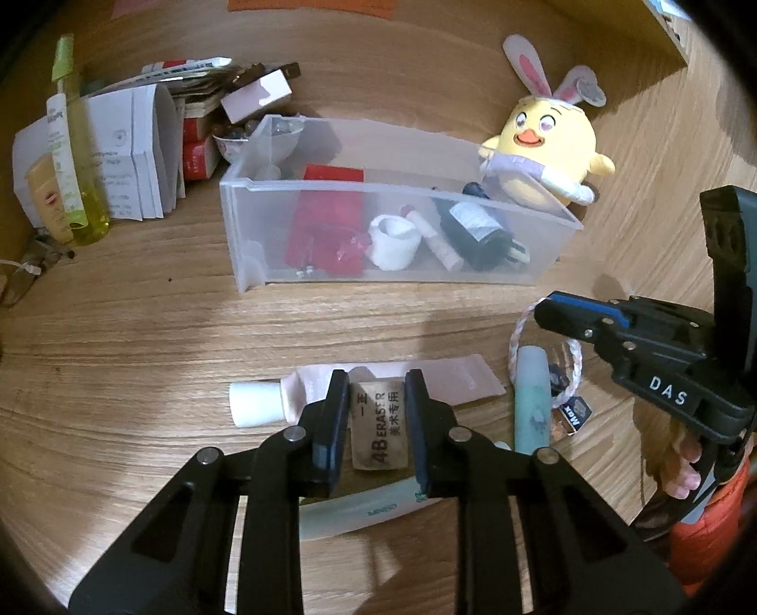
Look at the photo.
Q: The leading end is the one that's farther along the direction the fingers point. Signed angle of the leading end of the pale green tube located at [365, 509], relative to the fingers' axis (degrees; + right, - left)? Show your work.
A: Ends: right [433, 487]; left [295, 524]
Axis, left to right (right, down, forward): (0.94, -0.15, 0.30)
Fingers: (-0.01, -0.27, 0.96)
Result: 71
